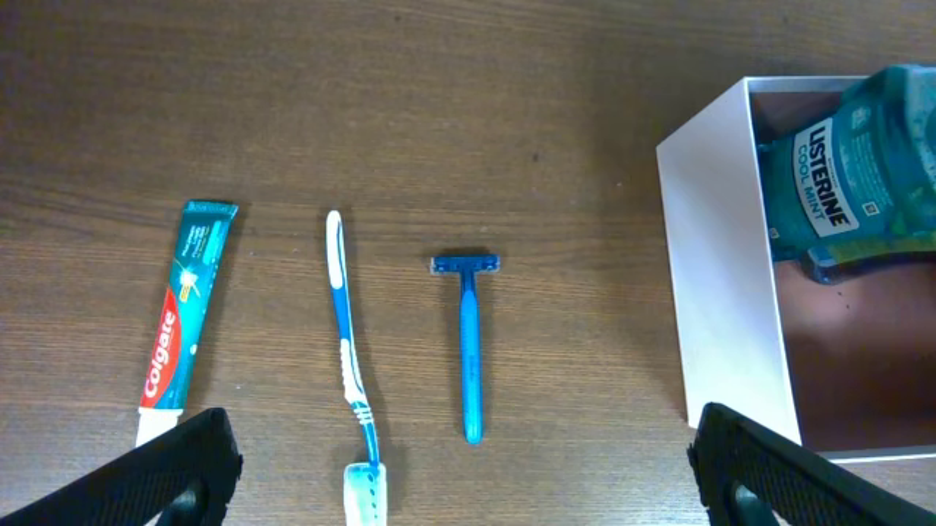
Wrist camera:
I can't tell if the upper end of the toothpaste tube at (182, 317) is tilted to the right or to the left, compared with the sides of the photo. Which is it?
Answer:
Right.
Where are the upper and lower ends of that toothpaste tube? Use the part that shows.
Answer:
(209, 198) and (153, 446)
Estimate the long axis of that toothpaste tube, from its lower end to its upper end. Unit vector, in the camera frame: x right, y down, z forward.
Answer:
(0.09, -0.97, 0.24)
